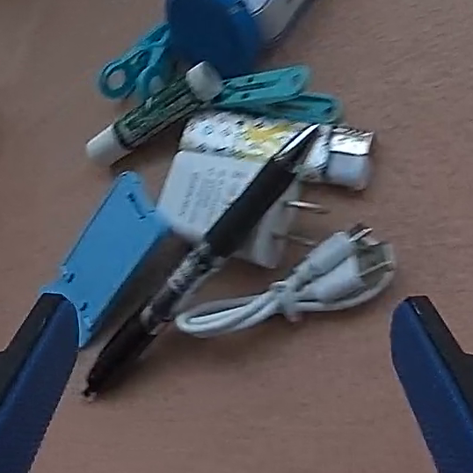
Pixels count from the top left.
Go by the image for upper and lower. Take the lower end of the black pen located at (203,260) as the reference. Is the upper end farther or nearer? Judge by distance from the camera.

Nearer

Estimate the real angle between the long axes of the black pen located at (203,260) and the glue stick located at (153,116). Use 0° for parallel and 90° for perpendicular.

20°

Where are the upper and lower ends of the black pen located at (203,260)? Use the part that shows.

(322,124) and (81,394)

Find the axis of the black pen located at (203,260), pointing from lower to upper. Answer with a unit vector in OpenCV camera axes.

[0.62, -0.70, -0.35]

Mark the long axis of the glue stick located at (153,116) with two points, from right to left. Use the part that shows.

(218,74) and (90,159)

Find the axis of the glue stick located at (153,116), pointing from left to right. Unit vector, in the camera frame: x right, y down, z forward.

[0.81, -0.41, -0.41]

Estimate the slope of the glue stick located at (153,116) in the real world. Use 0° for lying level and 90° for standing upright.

8°

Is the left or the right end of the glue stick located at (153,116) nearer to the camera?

The right end

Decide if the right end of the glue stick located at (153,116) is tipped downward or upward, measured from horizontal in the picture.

Upward

